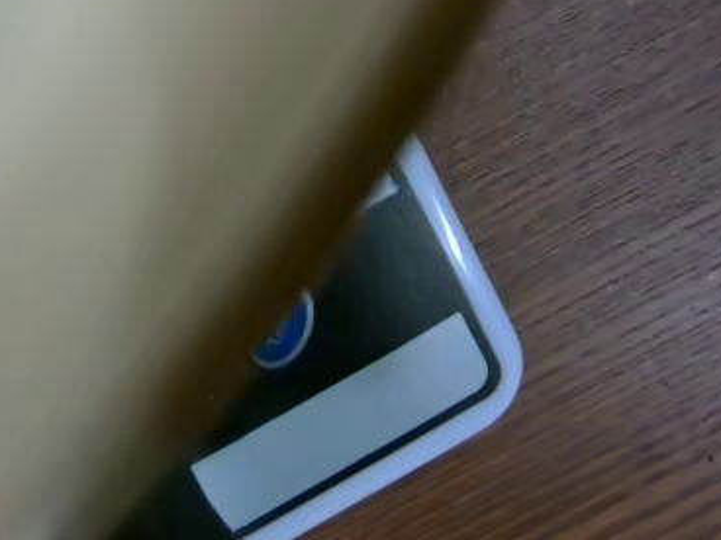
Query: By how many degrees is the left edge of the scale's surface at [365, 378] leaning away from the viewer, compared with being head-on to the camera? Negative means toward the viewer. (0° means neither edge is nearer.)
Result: -24
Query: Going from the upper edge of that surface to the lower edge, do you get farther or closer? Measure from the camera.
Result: Farther.
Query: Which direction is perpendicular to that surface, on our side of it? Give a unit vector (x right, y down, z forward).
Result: [0.38, 0.23, -0.90]
